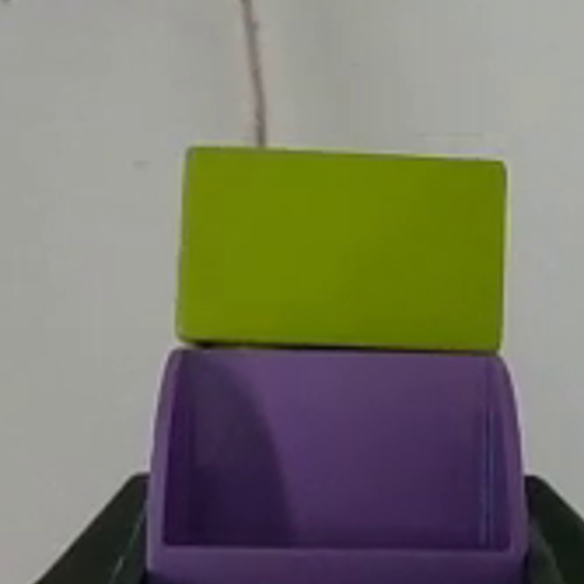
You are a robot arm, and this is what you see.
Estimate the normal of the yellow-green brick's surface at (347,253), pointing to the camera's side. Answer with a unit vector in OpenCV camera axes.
(0.01, -0.18, -0.98)
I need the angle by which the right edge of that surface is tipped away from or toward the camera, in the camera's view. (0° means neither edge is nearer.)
away by 3 deg
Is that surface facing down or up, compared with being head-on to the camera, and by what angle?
up by 12 deg
